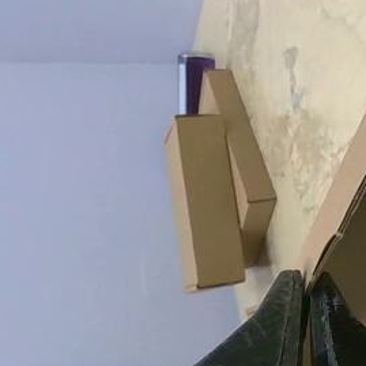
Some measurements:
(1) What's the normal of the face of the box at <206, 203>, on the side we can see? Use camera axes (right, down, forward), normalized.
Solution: [0.12, -0.23, -0.97]
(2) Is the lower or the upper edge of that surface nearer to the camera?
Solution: Lower.
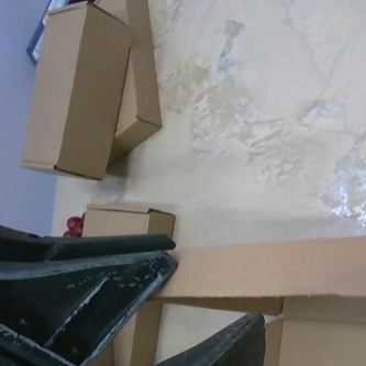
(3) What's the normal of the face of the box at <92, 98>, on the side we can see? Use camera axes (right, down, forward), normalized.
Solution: [0.54, 0.04, -0.84]
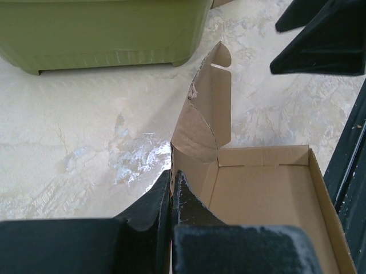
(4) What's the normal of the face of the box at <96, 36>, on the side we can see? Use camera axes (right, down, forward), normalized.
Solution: [0.13, 0.96, -0.26]
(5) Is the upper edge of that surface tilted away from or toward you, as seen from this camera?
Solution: Toward.
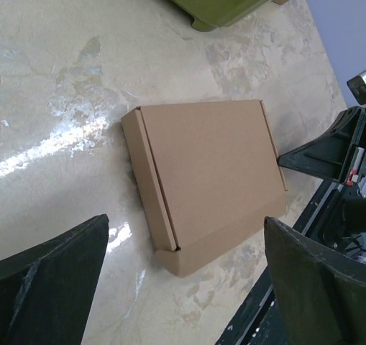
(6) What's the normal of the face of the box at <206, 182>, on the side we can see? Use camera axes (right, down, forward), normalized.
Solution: [0.61, -0.16, -0.77]
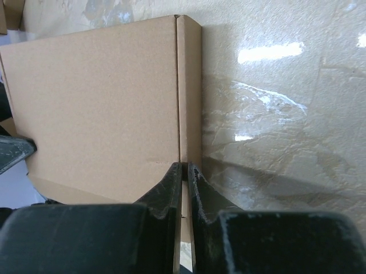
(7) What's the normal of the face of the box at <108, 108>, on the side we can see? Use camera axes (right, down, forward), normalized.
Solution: [-0.47, 0.22, -0.86]
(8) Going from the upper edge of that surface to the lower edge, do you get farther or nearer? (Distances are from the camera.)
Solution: Farther.
